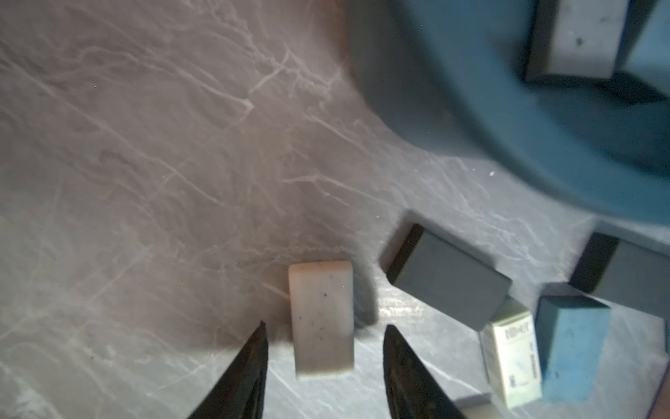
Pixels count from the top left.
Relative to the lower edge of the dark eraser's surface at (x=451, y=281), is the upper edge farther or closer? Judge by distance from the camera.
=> Closer
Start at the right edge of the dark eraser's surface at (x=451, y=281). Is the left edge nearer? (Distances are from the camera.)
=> Yep
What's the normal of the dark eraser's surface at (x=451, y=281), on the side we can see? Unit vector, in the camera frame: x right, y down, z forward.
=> x=0.08, y=0.20, z=-0.98
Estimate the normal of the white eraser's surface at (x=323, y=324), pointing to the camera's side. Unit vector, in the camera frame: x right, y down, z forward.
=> x=0.09, y=0.19, z=-0.98
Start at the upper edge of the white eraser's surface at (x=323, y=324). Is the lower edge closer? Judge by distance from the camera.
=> Nope
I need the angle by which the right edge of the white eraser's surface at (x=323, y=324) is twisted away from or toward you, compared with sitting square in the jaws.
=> Away from me by 4°
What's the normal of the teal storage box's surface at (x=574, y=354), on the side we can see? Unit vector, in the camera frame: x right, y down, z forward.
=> x=0.09, y=0.19, z=-0.98
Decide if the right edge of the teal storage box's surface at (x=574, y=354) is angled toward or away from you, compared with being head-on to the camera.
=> Away from me
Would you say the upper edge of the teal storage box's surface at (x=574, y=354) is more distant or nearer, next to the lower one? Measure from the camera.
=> Nearer
